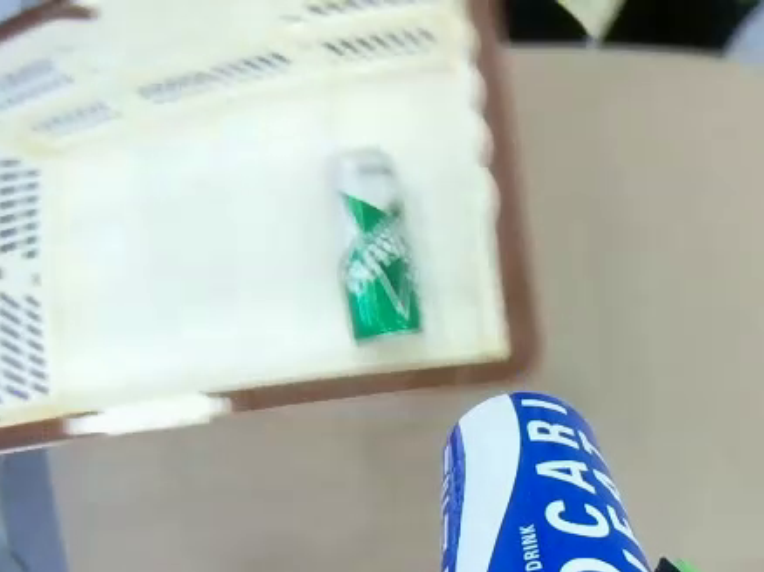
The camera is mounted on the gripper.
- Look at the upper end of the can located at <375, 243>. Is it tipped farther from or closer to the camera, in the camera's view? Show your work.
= Ends: upper <364, 150>; lower <388, 336>
Axis, lower to upper (right, down, forward): (-0.14, -0.98, 0.11)
Result: Farther from the camera.
